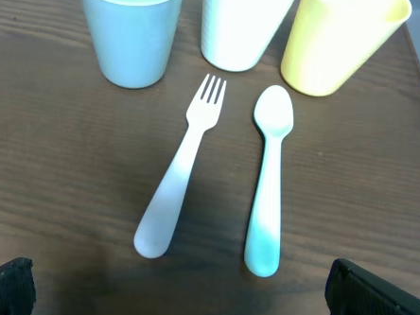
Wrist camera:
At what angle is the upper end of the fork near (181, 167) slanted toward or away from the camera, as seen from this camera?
36 degrees away.
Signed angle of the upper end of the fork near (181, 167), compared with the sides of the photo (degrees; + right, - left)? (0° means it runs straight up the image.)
22
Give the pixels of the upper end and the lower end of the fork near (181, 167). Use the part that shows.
(217, 77) and (145, 257)
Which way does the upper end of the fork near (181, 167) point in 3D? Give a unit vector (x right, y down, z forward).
x=0.26, y=-0.76, z=0.59
